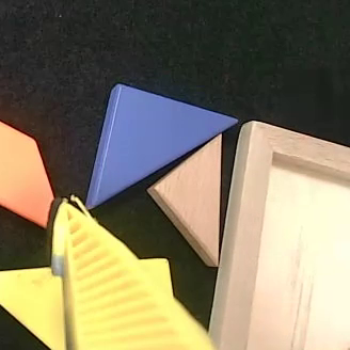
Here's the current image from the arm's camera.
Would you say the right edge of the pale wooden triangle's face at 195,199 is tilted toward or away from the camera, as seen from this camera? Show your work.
Normal (right, down, forward): x=0.46, y=-0.13, z=-0.88
Result: away
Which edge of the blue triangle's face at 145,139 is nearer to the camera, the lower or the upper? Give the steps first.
Normal (right, down, forward): x=0.45, y=-0.12, z=-0.89
Result: lower
